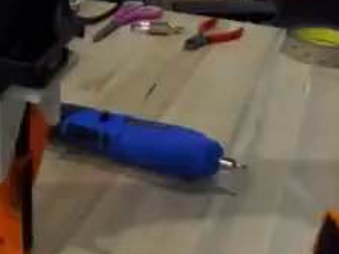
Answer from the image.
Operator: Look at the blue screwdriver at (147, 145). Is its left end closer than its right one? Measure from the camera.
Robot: No.
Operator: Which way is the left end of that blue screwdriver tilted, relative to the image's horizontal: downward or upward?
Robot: Up.
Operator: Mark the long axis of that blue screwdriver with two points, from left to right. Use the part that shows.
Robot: (54, 121) and (244, 169)
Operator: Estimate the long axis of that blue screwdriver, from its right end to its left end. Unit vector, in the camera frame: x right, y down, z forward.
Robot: x=-0.94, y=-0.23, z=0.26
